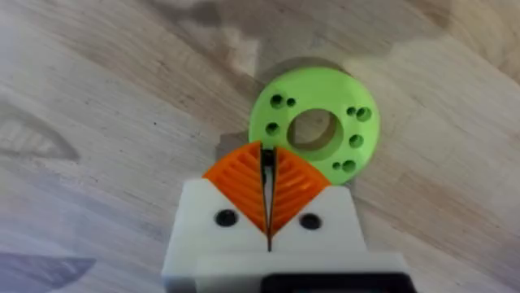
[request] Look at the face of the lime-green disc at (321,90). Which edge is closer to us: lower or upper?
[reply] Upper
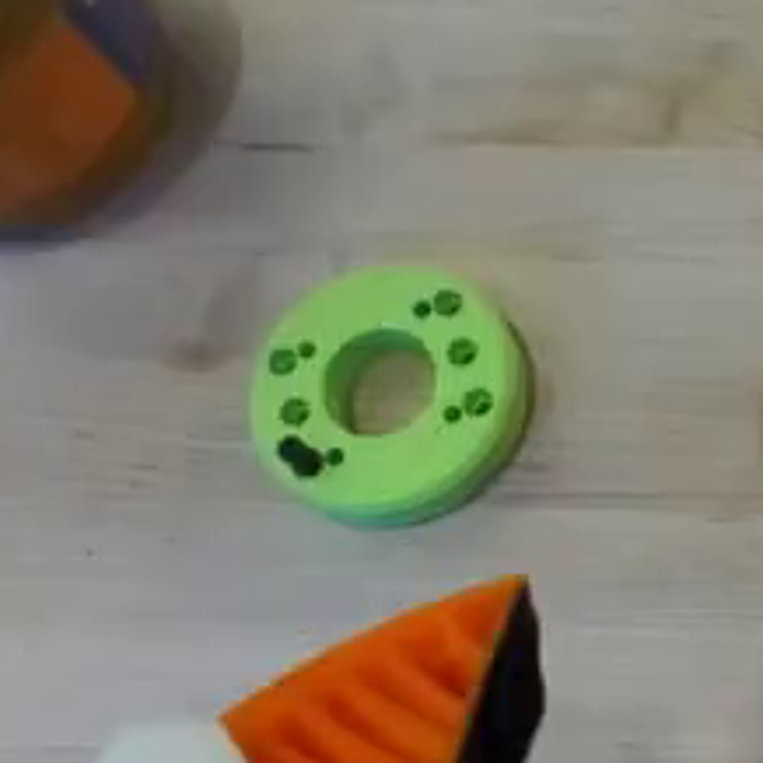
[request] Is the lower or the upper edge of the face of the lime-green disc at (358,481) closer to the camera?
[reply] Lower
